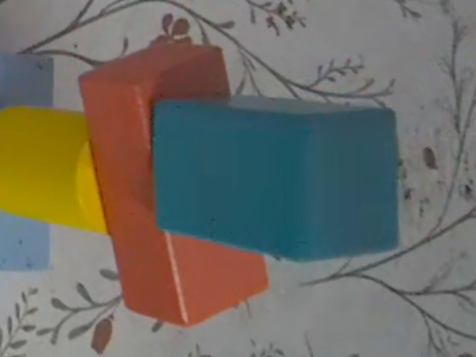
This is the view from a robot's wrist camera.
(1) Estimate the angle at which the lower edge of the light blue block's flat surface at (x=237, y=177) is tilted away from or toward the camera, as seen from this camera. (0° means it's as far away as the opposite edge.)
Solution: Away by 8°
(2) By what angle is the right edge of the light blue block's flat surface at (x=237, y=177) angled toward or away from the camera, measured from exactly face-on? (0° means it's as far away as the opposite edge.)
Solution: Toward by 32°
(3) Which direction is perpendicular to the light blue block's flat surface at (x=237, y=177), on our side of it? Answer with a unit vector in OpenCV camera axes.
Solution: x=-0.53, y=0.12, z=-0.84
